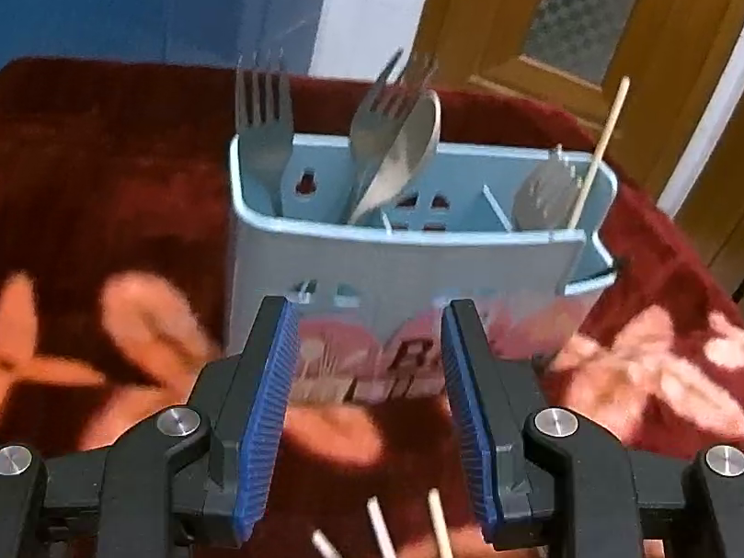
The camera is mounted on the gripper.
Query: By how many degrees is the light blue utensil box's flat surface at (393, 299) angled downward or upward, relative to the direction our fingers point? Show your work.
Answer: Normal (right, down, forward): x=0.20, y=0.70, z=-0.69
Fingers: x=-0.01, y=-0.45, z=0.89
Result: 19 degrees down.
